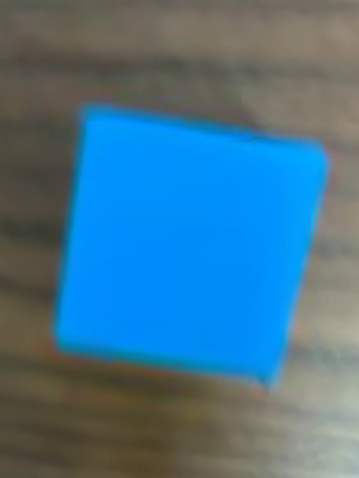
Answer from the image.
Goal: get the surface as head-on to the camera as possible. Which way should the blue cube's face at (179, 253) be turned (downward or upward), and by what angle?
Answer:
0°
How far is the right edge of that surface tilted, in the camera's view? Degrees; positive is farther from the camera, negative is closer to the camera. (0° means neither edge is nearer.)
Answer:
1
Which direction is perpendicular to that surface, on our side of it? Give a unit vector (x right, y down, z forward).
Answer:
(0.02, -0.02, -1.00)
